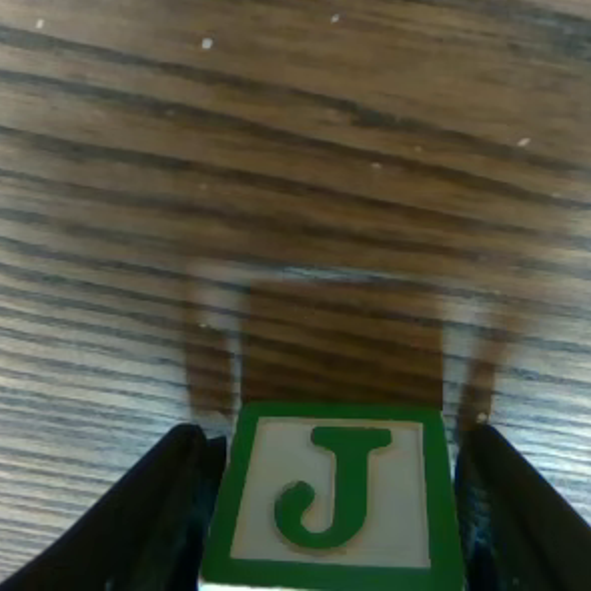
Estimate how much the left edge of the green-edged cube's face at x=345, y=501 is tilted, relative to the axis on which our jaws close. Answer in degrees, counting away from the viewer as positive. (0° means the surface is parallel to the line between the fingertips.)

1

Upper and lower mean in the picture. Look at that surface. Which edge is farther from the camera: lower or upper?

upper

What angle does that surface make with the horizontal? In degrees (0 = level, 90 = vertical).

85°

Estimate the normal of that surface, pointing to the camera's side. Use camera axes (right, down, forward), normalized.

(-0.02, -0.78, -0.62)

